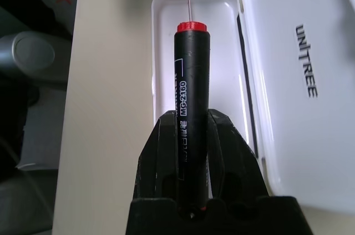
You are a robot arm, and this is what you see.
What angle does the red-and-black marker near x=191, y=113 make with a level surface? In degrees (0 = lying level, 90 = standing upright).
17 degrees
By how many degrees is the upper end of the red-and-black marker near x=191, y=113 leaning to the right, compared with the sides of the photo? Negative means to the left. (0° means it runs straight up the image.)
0
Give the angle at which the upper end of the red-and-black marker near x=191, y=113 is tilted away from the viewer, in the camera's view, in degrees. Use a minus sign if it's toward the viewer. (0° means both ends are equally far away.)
-8
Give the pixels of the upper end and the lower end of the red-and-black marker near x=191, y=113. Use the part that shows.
x=191, y=21 and x=192, y=207
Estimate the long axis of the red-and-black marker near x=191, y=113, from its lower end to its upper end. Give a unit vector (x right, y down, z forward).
[-0.01, -0.99, -0.13]
